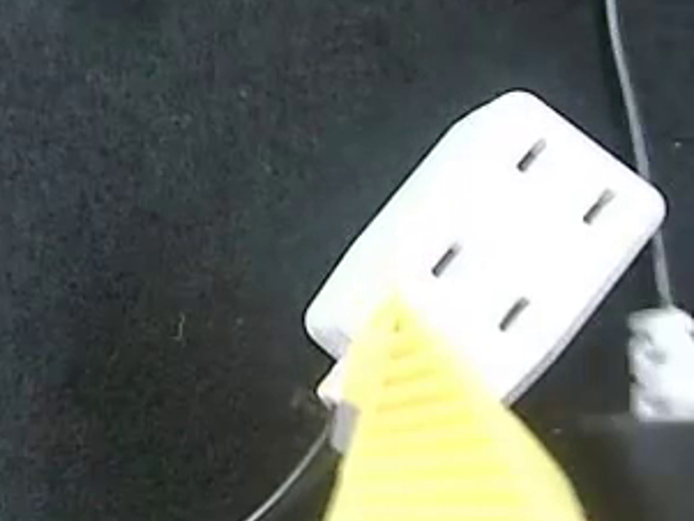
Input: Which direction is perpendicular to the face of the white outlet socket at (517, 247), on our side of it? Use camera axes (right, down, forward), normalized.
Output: [0.28, -0.19, -0.94]
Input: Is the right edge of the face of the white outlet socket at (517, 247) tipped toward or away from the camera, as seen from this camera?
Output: away
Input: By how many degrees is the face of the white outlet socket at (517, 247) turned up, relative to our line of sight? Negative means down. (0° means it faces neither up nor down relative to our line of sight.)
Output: 13
